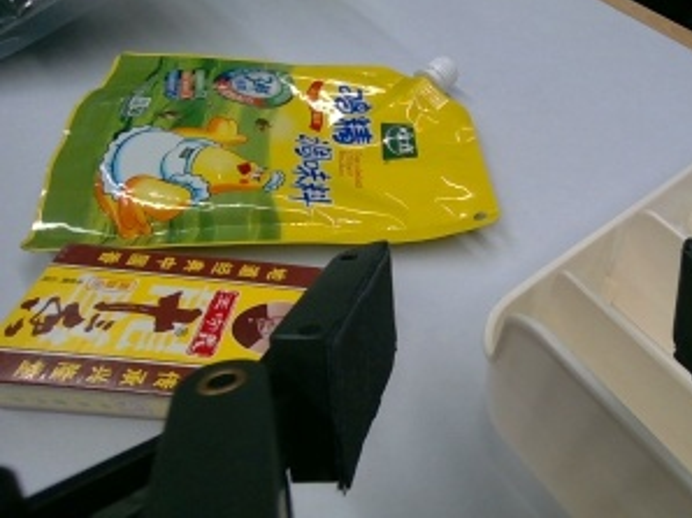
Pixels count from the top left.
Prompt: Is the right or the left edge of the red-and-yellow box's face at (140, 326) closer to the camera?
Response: right

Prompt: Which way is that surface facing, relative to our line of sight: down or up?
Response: up

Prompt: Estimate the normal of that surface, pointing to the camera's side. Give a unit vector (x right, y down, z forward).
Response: [-0.10, -0.62, -0.78]

